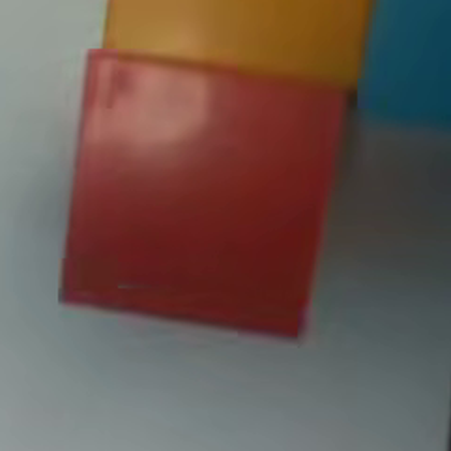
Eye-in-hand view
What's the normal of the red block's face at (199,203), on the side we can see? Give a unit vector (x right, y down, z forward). (-0.03, 0.20, -0.98)
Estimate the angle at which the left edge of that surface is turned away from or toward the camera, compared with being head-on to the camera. 3° away
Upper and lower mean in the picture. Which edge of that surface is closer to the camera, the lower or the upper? upper
